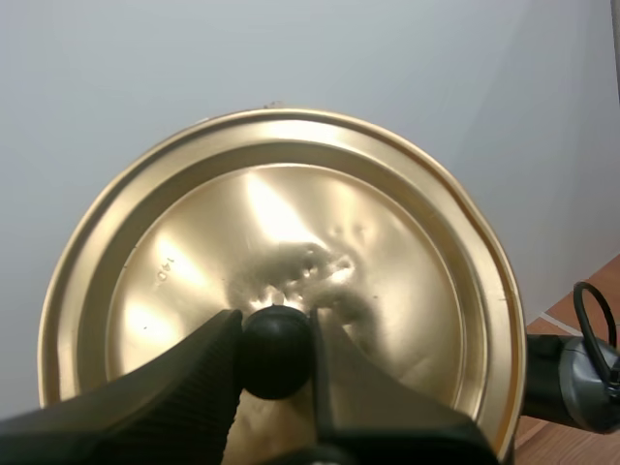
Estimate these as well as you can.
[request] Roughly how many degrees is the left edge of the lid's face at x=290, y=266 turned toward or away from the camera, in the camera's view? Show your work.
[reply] Normal (right, down, forward): x=-0.03, y=-0.10, z=-0.99
Result: away by 4°
